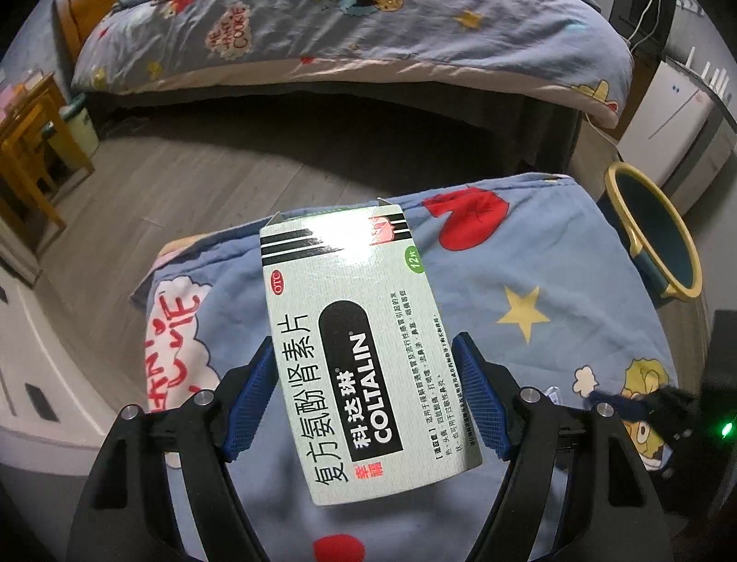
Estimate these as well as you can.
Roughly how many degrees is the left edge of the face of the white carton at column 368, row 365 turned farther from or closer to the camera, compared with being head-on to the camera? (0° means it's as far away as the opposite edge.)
5° closer.
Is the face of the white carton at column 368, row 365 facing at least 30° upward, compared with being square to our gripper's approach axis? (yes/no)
Yes.
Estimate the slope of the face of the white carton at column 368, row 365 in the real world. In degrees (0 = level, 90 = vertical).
4°.
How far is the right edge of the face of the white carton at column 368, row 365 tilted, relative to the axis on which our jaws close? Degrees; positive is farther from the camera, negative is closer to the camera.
4
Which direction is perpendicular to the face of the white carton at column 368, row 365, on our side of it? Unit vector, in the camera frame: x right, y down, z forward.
[0.08, -0.37, -0.93]
